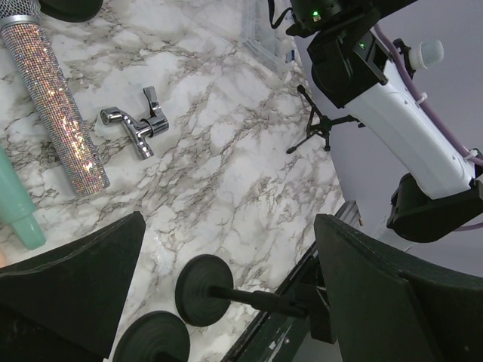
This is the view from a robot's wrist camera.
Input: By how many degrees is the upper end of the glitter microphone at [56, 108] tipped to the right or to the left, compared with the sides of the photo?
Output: 25 deg left
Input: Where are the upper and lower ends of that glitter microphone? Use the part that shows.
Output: [6, 0] and [94, 192]
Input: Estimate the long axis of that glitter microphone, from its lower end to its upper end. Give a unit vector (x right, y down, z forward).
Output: x=-0.31, y=-0.93, z=-0.21
